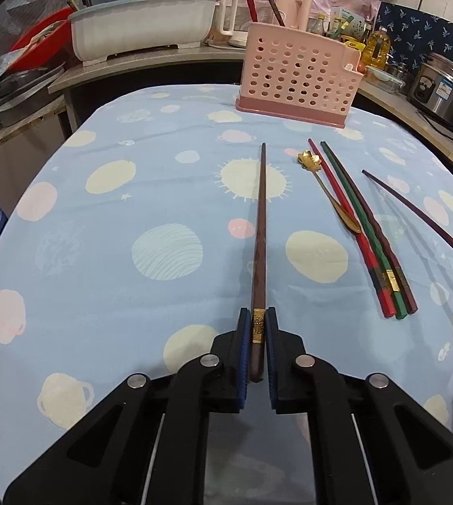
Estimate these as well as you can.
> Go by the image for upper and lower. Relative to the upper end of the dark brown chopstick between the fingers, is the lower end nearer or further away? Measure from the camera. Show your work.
Ends: lower (255,381); upper (263,143)
Axis, upper to lower (right, down, forward): x=-0.12, y=0.77, z=-0.63
Result: nearer
